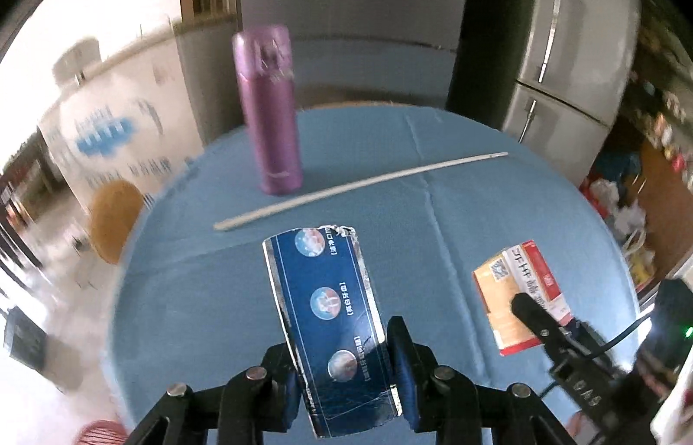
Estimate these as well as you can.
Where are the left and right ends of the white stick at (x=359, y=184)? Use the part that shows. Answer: (x=214, y=230) and (x=507, y=153)
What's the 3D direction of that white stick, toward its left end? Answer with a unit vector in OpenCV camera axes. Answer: [-0.90, 0.29, -0.32]
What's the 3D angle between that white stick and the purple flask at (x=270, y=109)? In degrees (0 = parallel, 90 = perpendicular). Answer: 88°.
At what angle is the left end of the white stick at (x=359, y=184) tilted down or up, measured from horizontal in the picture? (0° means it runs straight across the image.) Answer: Down by 15°.
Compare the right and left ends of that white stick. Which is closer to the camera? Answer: Left.
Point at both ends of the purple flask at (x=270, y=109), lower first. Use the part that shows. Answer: (x=285, y=193) and (x=258, y=27)
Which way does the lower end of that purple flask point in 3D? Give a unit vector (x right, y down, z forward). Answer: [0.00, 0.68, 0.74]
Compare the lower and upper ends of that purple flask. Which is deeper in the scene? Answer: Lower.
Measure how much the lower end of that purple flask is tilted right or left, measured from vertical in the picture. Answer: Right by 9°.
